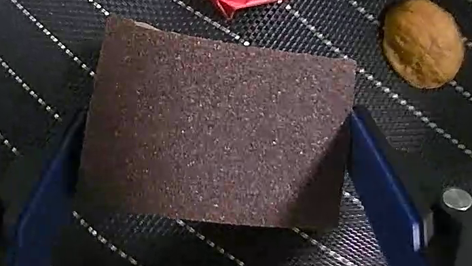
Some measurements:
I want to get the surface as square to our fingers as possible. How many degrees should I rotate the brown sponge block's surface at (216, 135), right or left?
turn it 10° left

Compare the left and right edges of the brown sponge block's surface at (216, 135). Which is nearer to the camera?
left

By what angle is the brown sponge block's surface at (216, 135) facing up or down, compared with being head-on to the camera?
2° down

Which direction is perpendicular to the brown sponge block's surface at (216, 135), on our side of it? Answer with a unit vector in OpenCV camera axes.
x=0.21, y=0.03, z=-0.98

